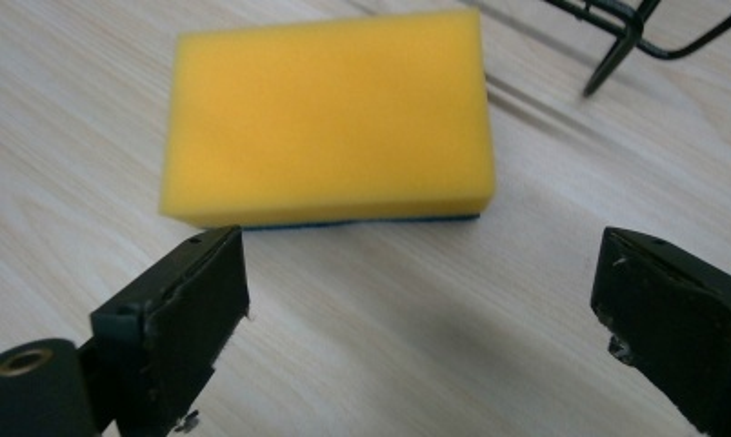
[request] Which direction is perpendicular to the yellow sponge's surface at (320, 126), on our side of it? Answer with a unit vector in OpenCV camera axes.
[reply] (-0.11, -0.21, -0.97)
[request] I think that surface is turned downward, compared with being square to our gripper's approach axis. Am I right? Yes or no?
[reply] No.
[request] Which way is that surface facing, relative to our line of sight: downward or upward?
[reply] Up.
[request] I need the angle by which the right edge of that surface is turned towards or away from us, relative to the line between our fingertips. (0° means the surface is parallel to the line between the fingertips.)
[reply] Towards by 4°.
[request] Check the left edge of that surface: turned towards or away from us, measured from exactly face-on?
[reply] Away.
